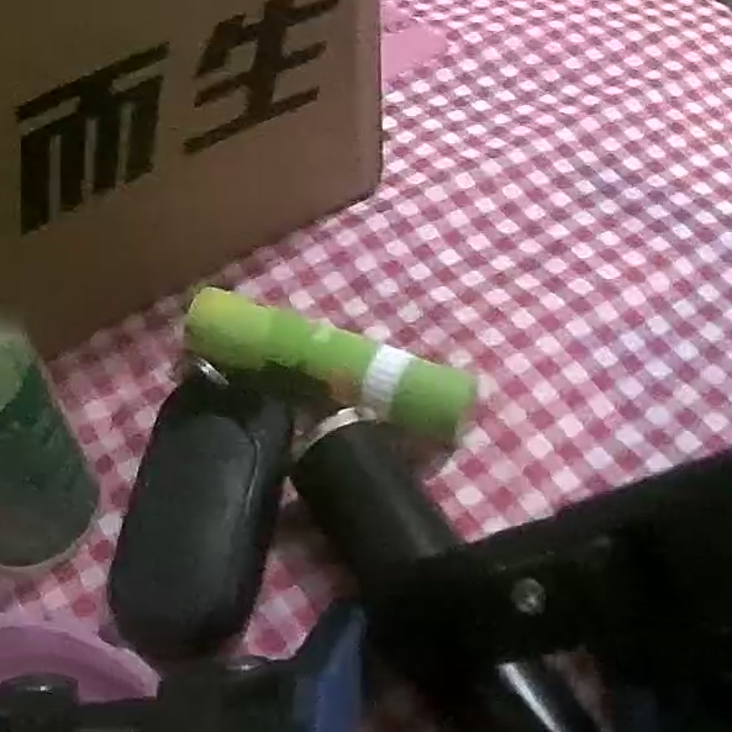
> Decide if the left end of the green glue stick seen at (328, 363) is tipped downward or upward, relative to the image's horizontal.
up
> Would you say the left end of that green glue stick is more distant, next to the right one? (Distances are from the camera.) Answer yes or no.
yes
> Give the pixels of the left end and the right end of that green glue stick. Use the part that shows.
(186, 309) and (471, 416)
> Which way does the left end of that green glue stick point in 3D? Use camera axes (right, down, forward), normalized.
(-0.91, -0.34, 0.22)
